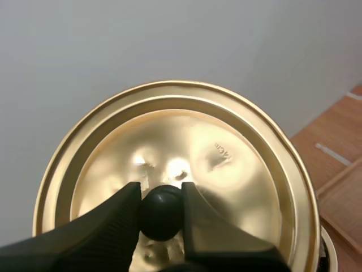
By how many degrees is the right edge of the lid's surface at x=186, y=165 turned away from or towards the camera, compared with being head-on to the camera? 4° towards
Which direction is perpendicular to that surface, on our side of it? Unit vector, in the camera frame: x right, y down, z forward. (-0.10, -0.22, -0.97)
